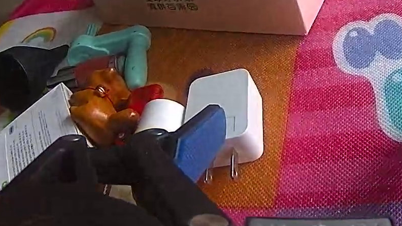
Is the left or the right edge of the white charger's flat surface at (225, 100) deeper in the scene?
left
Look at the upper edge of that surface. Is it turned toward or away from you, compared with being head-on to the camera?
away
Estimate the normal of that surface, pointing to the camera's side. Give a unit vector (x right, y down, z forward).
(-0.40, -0.61, -0.68)
